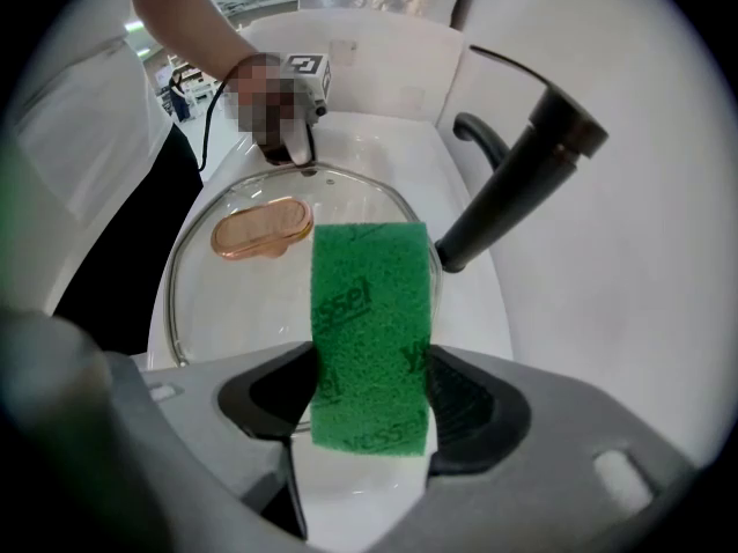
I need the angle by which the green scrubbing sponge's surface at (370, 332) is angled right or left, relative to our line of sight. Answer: 1° left.
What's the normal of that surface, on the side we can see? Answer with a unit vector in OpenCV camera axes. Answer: x=-0.03, y=-0.12, z=-0.99
